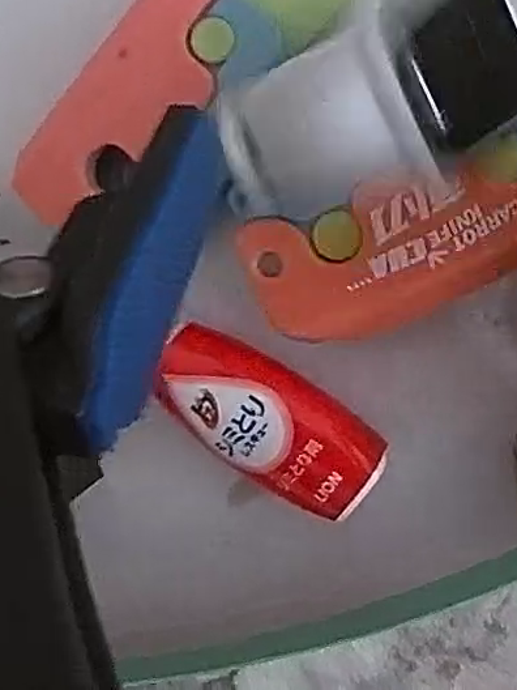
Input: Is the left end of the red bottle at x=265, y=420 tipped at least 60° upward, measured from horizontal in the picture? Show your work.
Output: Ends: left x=166, y=342; right x=368, y=492
Result: No
